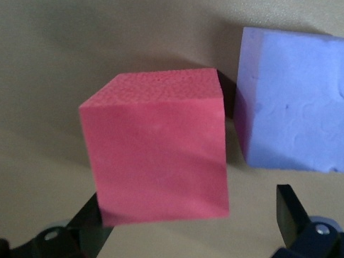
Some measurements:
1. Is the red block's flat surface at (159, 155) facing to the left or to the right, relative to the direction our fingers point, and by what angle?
3 deg right.
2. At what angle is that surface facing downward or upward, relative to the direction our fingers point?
7 deg down.
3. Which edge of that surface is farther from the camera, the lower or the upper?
Lower.
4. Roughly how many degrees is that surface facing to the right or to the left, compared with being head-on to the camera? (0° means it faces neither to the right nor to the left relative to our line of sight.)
8 deg left.
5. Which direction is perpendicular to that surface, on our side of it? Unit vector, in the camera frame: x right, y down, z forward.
[-0.08, 0.38, -0.92]
